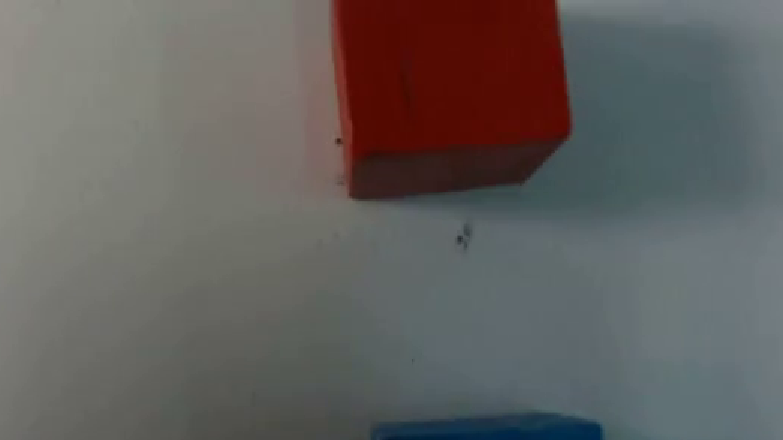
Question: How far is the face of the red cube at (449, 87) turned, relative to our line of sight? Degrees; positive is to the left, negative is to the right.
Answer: -6

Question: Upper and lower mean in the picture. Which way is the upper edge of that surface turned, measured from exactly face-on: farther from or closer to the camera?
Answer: farther

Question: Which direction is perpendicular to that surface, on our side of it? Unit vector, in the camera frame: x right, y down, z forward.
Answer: x=0.04, y=-0.24, z=-0.97

